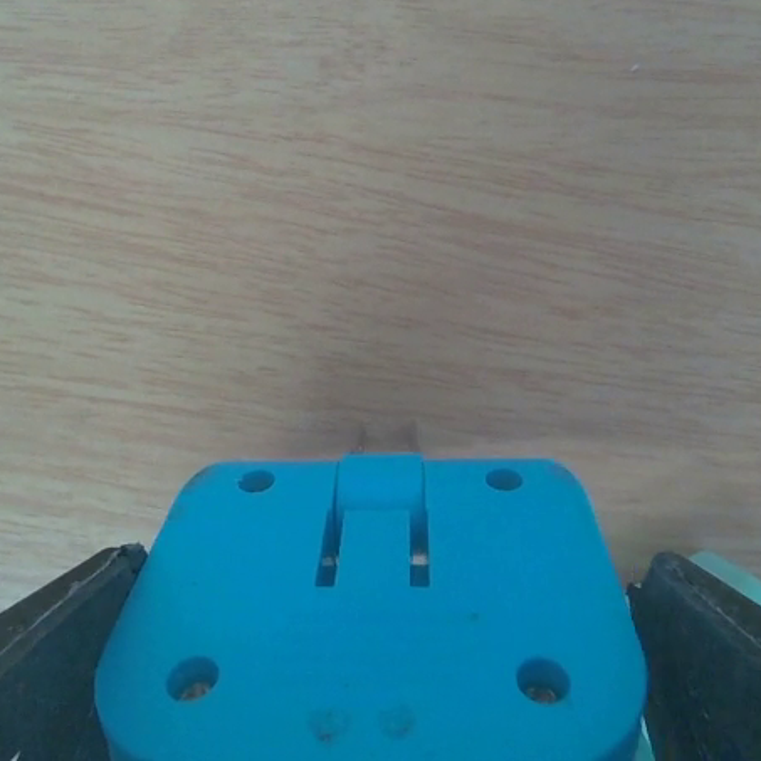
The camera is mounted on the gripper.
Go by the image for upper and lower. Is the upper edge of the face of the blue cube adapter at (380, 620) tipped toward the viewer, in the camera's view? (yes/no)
No

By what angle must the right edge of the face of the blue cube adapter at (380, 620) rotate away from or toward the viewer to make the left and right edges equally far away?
Turn it 2 deg away from the viewer

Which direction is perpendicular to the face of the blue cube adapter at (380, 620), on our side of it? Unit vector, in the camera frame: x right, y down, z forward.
x=-0.02, y=-0.88, z=-0.48

